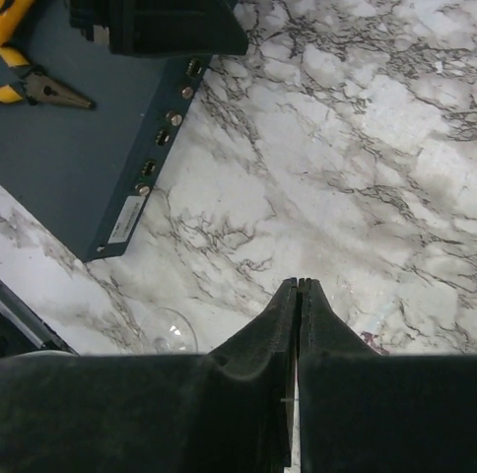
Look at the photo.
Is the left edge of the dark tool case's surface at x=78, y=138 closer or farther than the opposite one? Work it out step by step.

Normal (right, down, forward): [-0.54, 0.07, -0.84]
Result: Farther

